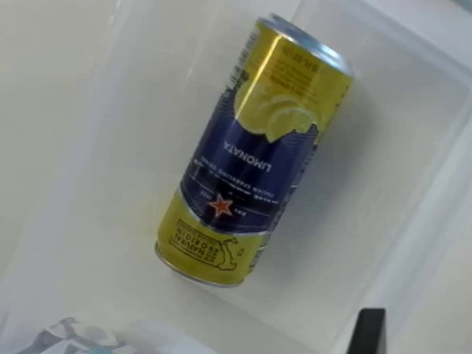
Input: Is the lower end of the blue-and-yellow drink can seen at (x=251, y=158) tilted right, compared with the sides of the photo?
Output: nope
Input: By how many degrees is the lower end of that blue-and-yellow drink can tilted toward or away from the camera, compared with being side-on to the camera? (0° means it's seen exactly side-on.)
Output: away by 12 degrees
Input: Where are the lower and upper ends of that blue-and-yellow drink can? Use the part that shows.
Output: (x=195, y=279) and (x=309, y=34)
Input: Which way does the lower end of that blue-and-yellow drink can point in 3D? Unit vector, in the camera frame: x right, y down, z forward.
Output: x=-0.41, y=0.88, z=0.24
